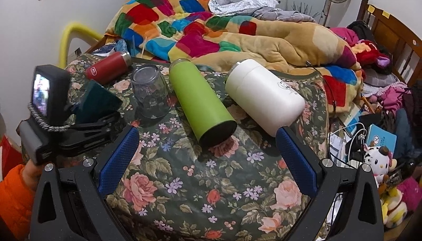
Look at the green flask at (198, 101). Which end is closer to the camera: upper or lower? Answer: lower
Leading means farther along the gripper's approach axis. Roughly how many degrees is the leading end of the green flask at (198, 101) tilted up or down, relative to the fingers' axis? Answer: 28° up
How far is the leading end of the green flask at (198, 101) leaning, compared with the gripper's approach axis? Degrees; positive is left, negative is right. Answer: 28
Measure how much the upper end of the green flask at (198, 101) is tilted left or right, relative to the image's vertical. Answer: 30° left
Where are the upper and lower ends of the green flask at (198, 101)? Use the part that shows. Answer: (175, 60) and (222, 141)
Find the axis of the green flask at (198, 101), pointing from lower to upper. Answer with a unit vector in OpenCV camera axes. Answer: x=-0.44, y=-0.75, z=0.48
